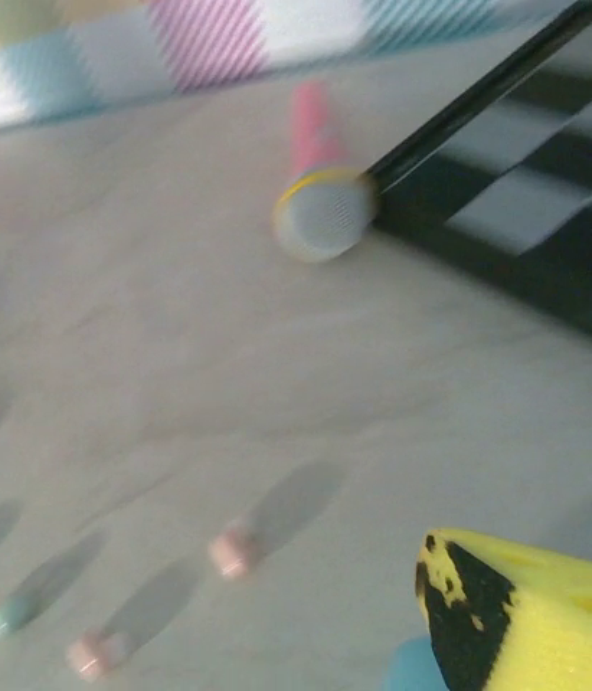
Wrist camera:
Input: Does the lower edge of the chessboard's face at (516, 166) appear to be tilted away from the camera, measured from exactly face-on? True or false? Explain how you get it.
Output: Normal (right, down, forward): x=-0.18, y=-0.56, z=-0.81
Result: false
